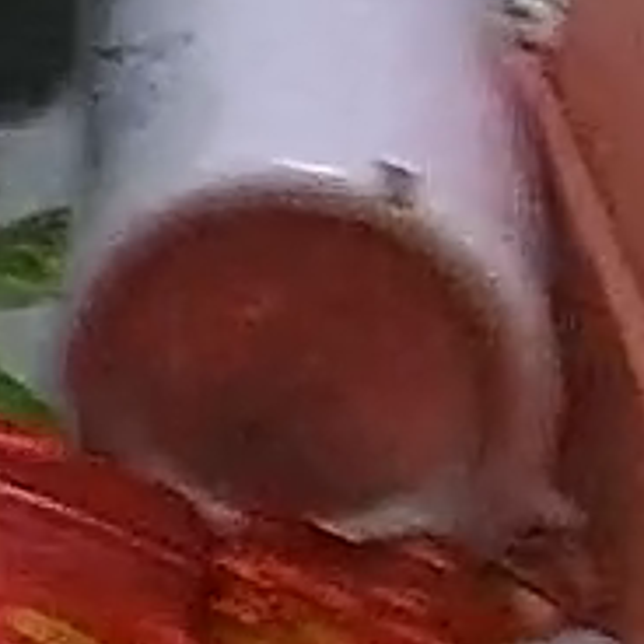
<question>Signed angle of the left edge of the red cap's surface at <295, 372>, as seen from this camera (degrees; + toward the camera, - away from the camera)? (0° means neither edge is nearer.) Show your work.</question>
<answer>Normal (right, down, forward): [-0.02, 0.45, -0.89]
Result: -2</answer>
